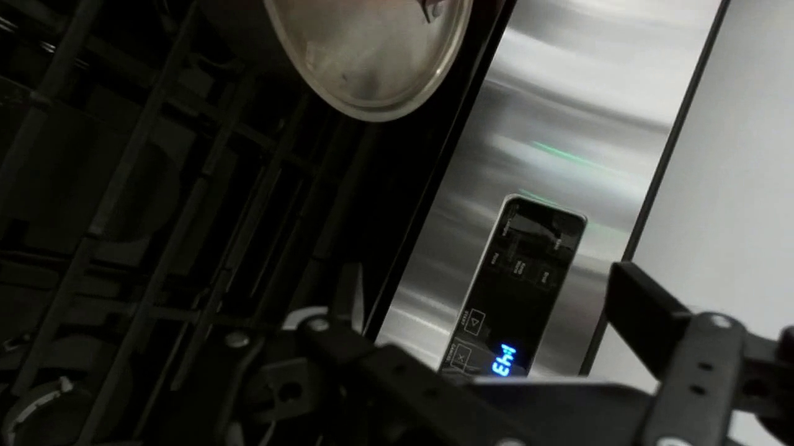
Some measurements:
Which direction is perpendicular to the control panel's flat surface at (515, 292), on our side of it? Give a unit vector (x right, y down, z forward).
[-0.39, -0.21, -0.90]
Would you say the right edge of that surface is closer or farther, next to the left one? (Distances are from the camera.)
Closer
